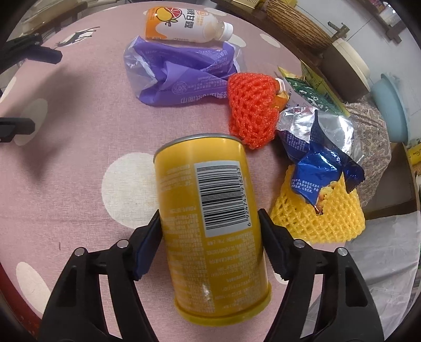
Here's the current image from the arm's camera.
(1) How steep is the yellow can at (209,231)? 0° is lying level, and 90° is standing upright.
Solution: 0 degrees.
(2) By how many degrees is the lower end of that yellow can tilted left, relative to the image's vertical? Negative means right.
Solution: -9
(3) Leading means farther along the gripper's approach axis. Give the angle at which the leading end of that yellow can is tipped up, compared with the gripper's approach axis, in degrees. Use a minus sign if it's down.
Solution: 60
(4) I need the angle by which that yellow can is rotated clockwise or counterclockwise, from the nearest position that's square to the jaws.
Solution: Counterclockwise by 10 degrees.
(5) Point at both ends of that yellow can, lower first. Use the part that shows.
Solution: (225,325) and (195,135)
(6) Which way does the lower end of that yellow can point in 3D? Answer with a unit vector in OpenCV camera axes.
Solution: [0.15, 0.96, -0.24]
